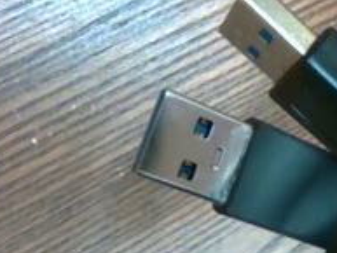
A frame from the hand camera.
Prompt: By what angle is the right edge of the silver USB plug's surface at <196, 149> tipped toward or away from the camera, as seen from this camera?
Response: away from the camera by 2 degrees

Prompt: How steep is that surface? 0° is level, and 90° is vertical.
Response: 10 degrees

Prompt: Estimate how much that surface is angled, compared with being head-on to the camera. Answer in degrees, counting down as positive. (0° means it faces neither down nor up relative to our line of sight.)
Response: 3

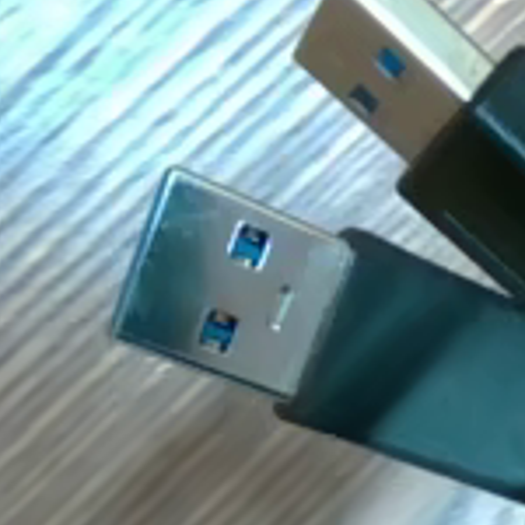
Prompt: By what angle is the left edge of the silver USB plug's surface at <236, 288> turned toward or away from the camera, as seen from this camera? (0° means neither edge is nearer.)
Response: toward the camera by 2 degrees

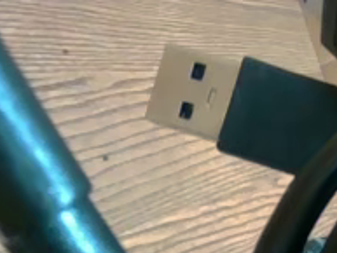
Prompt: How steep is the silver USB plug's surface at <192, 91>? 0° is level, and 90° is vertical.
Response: 69 degrees

